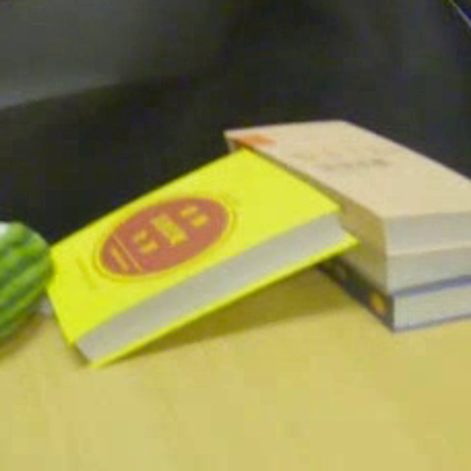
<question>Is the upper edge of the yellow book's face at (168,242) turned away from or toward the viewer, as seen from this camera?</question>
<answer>Away</answer>
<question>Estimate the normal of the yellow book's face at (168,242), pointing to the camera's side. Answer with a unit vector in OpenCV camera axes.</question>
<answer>x=-0.38, y=-0.74, z=-0.55</answer>
